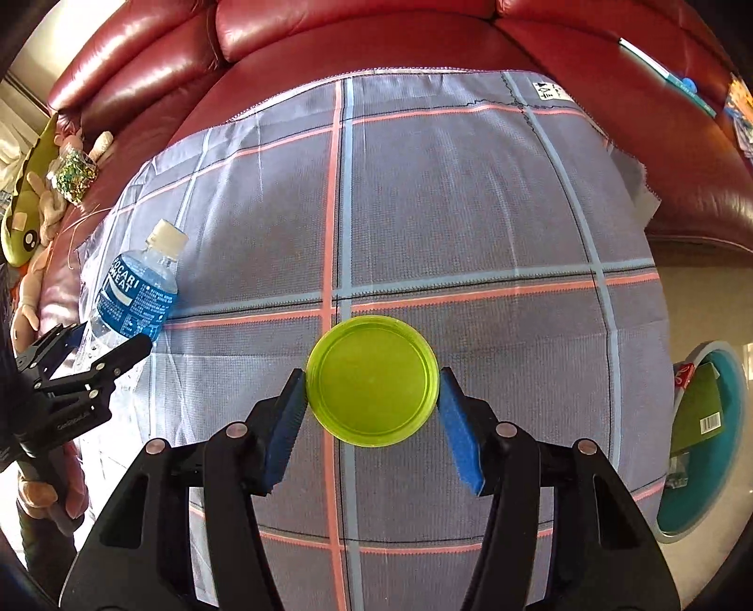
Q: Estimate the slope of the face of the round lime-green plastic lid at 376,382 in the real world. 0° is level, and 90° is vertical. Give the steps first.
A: Normal (right, down, forward): x=-0.08, y=-0.30, z=-0.95
Up: x=-0.19, y=-0.26, z=-0.95
Result: 7 deg.
